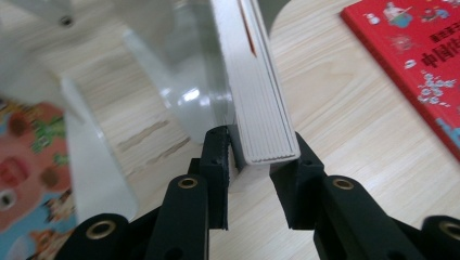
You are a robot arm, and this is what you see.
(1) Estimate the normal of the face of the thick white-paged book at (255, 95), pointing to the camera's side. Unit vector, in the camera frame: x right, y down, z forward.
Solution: x=0.03, y=-0.36, z=-0.93
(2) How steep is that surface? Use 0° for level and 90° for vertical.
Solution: 4 deg
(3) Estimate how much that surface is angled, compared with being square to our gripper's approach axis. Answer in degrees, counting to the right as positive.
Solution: 2
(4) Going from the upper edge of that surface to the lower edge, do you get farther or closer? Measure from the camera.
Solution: closer
